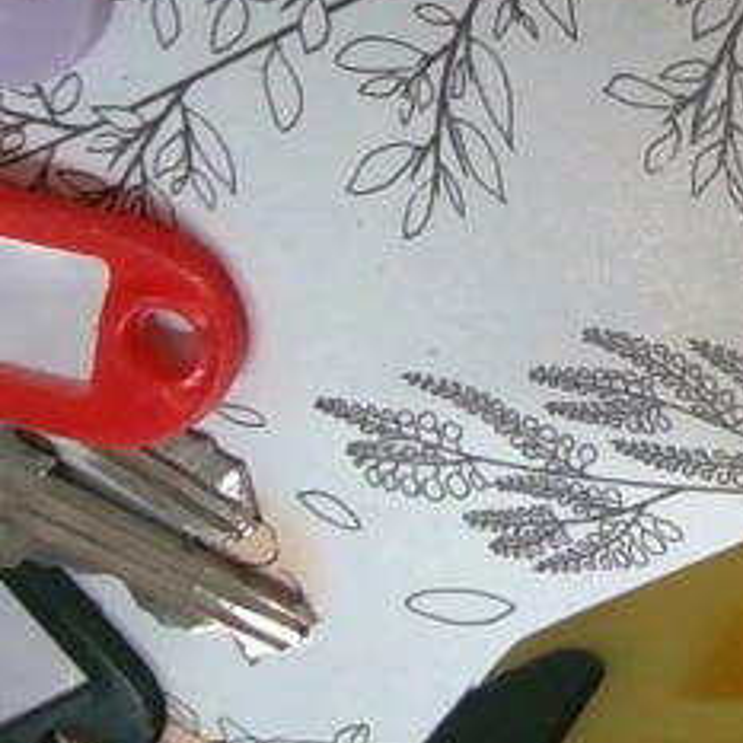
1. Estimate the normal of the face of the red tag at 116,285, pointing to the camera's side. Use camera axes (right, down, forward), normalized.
x=-0.49, y=0.48, z=-0.73
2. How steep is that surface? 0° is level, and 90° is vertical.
7°
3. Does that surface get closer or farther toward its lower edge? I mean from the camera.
Farther
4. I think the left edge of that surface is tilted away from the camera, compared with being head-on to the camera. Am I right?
Yes
